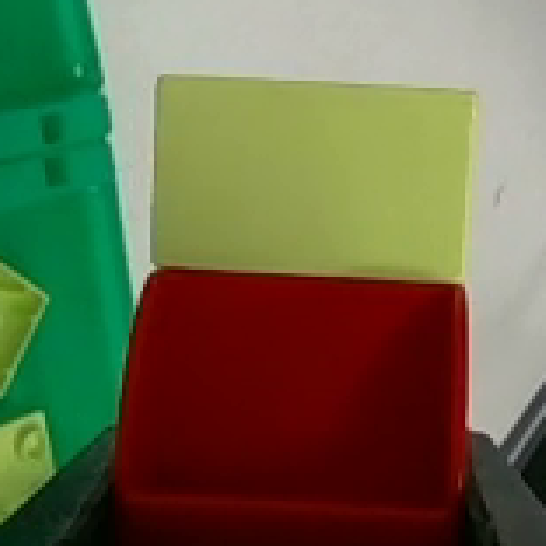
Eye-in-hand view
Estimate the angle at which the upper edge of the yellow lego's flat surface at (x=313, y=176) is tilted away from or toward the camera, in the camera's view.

Toward by 1°

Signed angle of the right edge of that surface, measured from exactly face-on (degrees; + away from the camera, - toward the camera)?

-4

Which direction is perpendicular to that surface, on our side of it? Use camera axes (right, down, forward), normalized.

x=-0.10, y=0.08, z=-0.99

